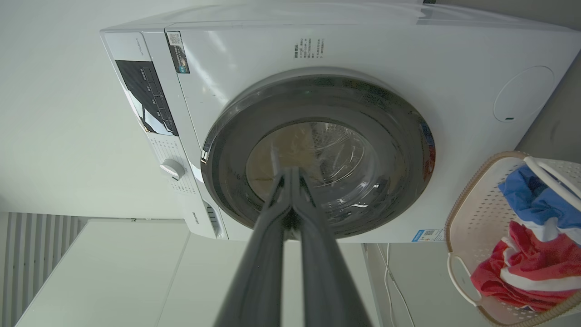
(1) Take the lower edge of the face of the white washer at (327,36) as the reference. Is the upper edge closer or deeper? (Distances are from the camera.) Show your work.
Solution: Normal (right, down, forward): (-0.02, 0.65, -0.76)
Result: closer
